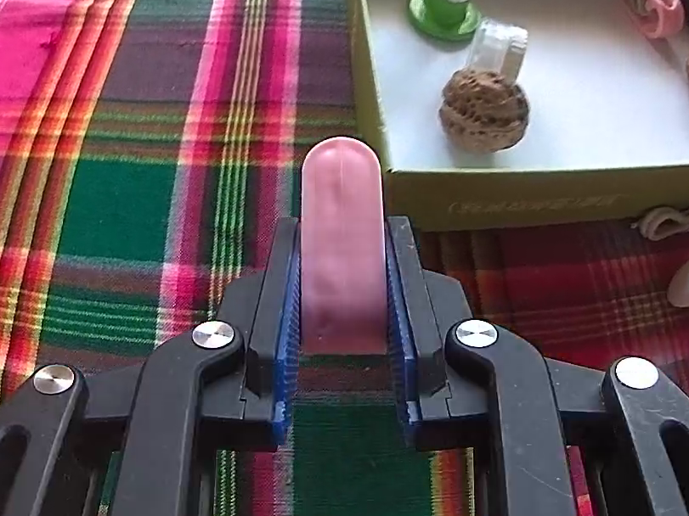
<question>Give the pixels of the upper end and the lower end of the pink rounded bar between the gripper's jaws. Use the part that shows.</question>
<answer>(343, 137) and (342, 354)</answer>
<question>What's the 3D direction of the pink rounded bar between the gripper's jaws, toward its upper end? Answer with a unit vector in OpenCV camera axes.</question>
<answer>[0.00, -0.98, 0.18]</answer>
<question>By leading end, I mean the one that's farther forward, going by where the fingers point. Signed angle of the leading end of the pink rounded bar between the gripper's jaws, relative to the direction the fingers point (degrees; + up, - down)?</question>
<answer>47</answer>
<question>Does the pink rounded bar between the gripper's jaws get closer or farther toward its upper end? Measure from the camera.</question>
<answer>Farther</answer>
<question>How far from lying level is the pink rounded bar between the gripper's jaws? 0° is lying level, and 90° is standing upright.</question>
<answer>12°</answer>
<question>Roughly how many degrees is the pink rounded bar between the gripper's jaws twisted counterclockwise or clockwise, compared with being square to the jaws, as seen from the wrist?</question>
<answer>1° clockwise</answer>
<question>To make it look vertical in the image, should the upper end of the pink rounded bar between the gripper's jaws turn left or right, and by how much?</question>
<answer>0°</answer>
